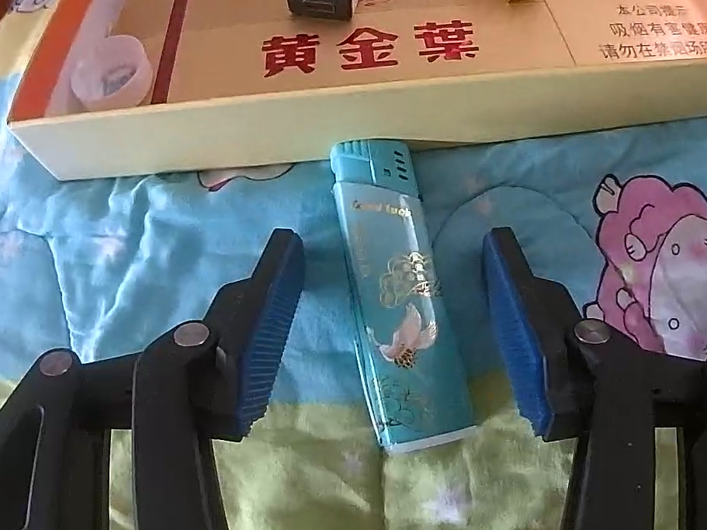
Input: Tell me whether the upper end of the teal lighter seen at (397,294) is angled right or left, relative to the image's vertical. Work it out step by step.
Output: Ends: upper (371,137); lower (425,448)
Result: Left
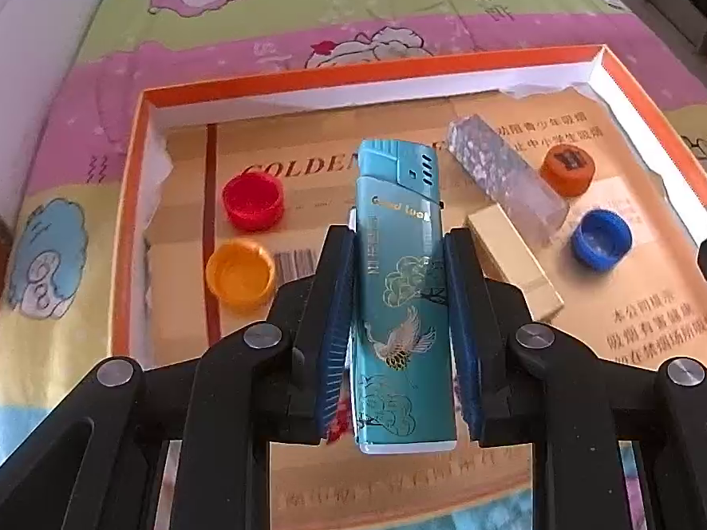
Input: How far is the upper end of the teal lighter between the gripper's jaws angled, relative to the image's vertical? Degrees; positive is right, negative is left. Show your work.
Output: Ends: upper (399,139); lower (402,453)
Result: 0
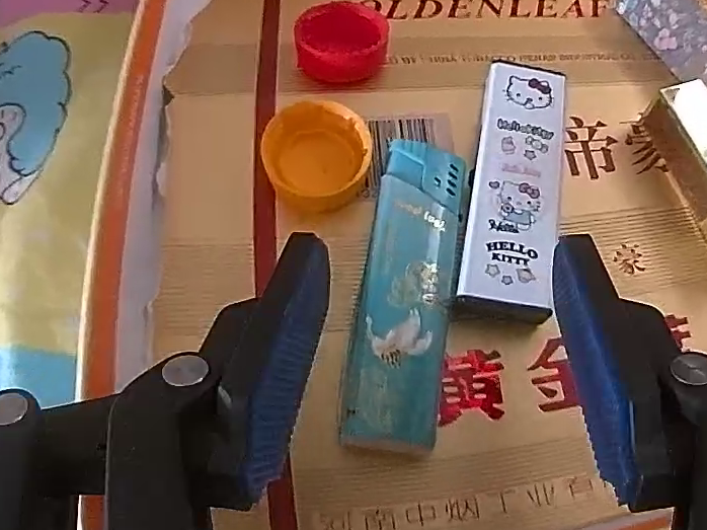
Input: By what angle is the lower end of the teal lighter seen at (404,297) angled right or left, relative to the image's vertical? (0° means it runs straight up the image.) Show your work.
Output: Ends: lower (378,449); upper (431,143)
Result: 10° left
